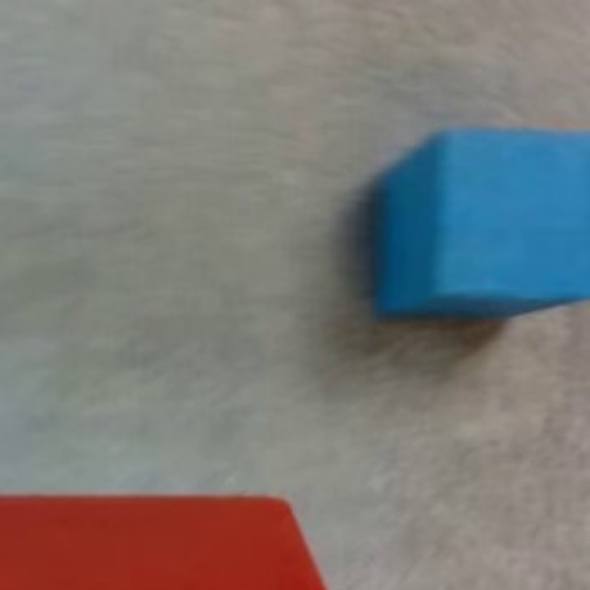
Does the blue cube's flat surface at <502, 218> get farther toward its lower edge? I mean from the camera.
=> No
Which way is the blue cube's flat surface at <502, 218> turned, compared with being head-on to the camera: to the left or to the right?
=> Right
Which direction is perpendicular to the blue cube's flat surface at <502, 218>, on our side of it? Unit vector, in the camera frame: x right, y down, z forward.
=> x=0.28, y=-0.13, z=-0.95
